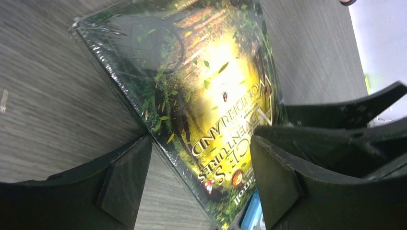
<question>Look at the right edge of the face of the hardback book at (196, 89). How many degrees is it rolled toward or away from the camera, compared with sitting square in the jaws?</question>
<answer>38 degrees away from the camera.</answer>
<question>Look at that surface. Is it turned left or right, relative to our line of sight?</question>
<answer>Right.</answer>
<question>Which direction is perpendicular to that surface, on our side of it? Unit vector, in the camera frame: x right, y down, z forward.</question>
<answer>[0.62, 0.16, -0.77]</answer>
